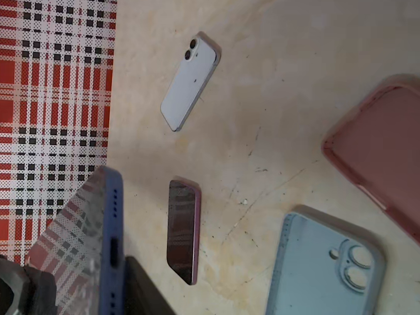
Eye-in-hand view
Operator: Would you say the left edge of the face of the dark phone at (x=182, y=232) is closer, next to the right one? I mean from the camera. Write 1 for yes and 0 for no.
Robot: 0
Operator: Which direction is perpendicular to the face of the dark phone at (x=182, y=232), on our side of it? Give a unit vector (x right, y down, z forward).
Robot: [-0.76, 0.01, -0.64]
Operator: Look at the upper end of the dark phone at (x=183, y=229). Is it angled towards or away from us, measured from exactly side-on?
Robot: towards us
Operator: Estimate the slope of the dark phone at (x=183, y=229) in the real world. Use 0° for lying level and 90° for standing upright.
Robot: 1 degree
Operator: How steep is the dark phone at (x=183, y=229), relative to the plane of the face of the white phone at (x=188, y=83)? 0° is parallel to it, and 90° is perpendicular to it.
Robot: 0 degrees
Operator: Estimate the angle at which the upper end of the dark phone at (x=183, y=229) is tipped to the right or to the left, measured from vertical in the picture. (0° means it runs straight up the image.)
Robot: to the right by 2 degrees
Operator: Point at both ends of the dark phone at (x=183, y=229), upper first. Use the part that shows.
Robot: (x=184, y=181) and (x=181, y=282)
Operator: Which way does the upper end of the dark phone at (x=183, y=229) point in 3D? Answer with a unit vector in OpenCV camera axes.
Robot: [0.06, -1.00, -0.08]
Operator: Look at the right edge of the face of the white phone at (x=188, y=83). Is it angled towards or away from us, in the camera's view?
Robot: towards us
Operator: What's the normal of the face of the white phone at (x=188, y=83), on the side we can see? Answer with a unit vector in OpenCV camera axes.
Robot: [-0.77, 0.01, -0.64]
